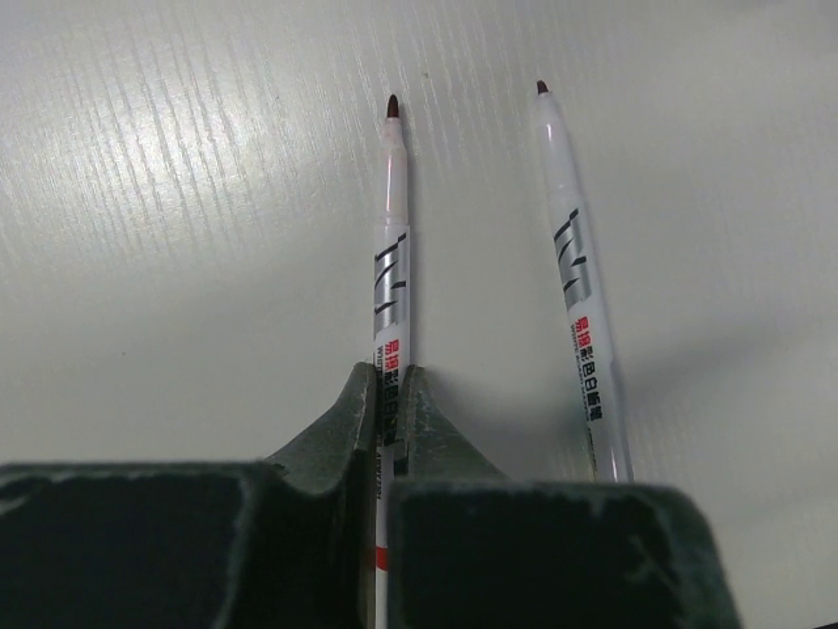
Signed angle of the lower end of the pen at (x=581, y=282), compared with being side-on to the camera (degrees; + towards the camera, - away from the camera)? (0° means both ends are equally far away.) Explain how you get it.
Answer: Ends: lower (x=615, y=482); upper (x=544, y=80)
Axis, upper to lower (right, down, forward): (0.20, 0.98, 0.07)
Result: -5
